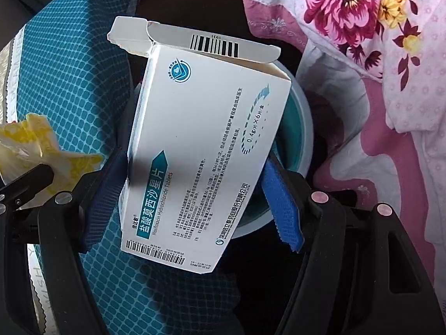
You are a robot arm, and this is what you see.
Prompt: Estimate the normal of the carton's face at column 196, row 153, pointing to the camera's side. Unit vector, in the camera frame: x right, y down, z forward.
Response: (0.05, 0.45, -0.89)

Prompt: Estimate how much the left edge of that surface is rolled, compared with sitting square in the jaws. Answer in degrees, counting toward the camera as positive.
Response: -4

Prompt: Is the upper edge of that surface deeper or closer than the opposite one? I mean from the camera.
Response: closer

